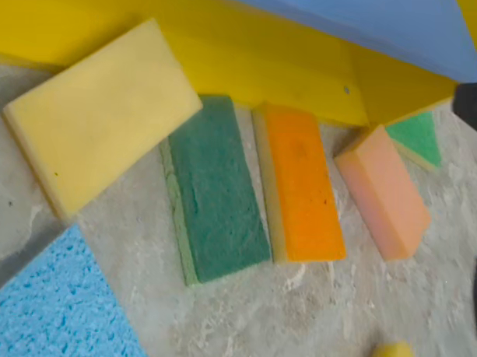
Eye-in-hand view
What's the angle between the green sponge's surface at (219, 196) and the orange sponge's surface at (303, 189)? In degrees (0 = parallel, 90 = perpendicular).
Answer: 2 degrees
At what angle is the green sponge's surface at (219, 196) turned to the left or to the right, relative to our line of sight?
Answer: to the right by 43 degrees
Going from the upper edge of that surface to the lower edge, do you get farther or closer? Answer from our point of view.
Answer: closer
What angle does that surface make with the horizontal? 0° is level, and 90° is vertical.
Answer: 1 degree
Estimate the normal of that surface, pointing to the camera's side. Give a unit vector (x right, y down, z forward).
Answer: (0.68, -0.26, -0.69)
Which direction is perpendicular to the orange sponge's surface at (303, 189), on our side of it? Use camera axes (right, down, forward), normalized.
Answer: (0.66, -0.25, -0.71)
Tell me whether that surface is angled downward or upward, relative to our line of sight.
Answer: upward
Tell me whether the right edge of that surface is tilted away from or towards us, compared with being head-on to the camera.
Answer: away from us
